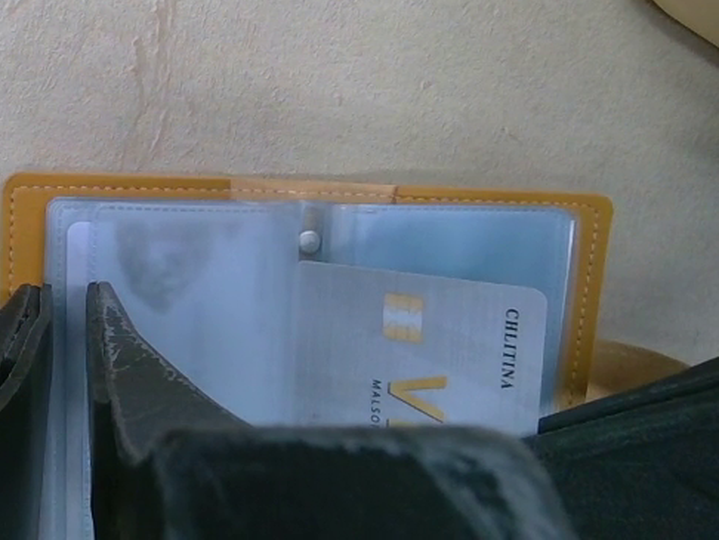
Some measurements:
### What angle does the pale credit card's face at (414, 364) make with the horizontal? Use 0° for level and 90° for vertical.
58°.

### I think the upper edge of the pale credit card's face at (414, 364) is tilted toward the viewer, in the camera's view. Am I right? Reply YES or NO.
YES

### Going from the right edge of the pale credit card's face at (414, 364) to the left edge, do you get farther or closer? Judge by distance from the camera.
Farther.

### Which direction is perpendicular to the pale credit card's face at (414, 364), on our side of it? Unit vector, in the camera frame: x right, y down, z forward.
x=-0.50, y=0.10, z=-0.86

